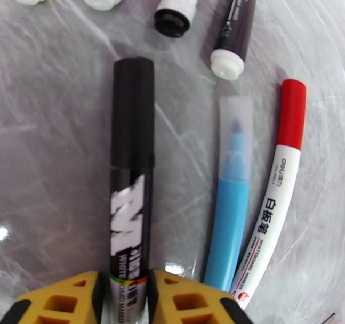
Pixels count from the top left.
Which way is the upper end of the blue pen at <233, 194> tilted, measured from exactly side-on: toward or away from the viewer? toward the viewer
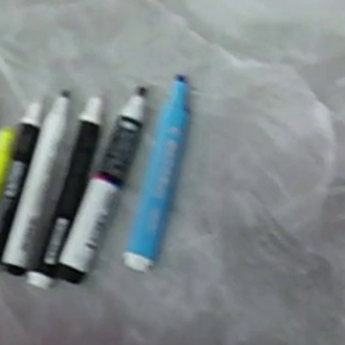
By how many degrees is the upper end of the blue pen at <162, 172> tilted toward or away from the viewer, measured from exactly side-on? 21 degrees away from the viewer
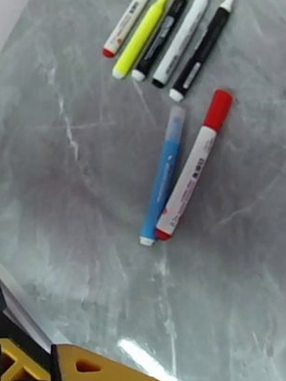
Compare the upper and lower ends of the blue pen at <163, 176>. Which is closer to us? the lower end
